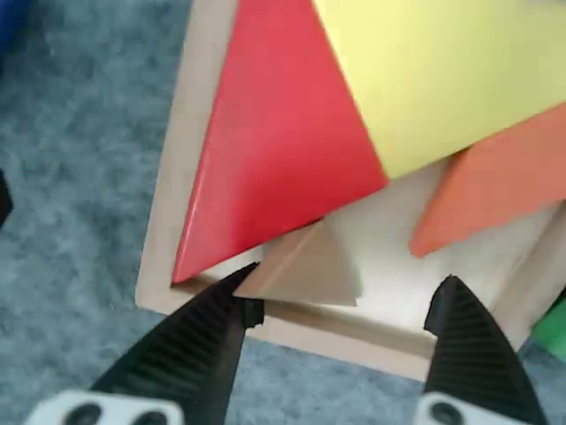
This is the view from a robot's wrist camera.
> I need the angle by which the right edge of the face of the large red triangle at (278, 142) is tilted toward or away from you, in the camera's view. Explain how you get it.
Normal (right, down, forward): x=-0.05, y=0.39, z=-0.92
Result: 4 deg toward
